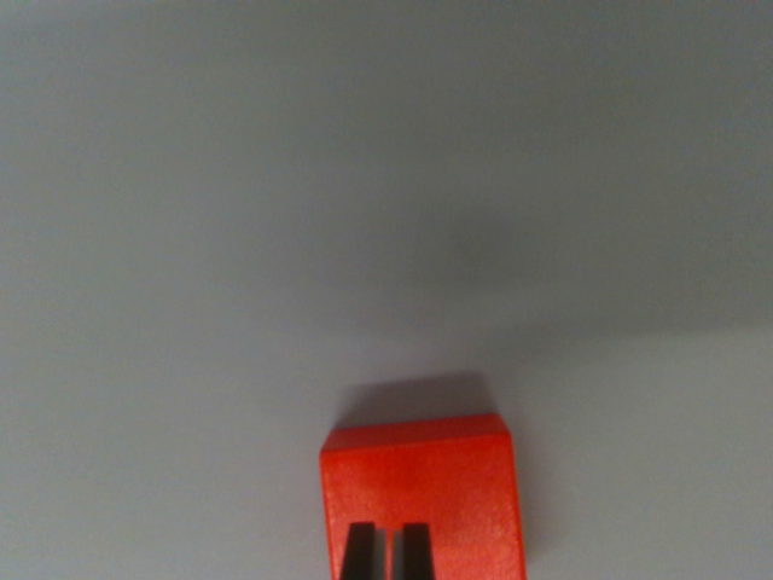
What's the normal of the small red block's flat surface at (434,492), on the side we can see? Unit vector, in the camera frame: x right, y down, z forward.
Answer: [-0.02, 0.02, -1.00]
